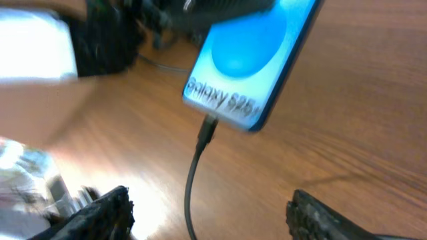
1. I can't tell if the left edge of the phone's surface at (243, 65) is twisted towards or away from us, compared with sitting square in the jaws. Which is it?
Away.
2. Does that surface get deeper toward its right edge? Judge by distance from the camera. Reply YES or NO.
NO
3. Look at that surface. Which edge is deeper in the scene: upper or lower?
Upper.
